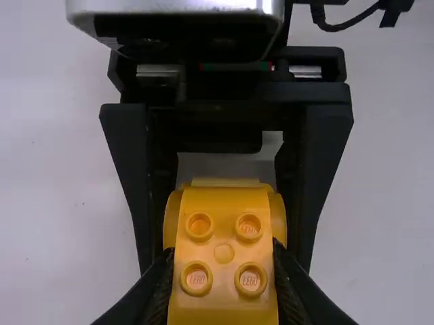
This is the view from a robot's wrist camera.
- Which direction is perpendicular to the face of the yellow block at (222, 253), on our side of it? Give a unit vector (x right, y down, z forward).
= (-0.03, -0.53, -0.85)
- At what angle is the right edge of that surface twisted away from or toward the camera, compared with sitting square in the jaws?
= 0 degrees.
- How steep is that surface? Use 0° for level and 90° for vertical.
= 1 degree.
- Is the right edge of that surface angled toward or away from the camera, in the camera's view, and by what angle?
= Toward by 1 degree.
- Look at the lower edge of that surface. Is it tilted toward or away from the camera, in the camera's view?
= Toward.
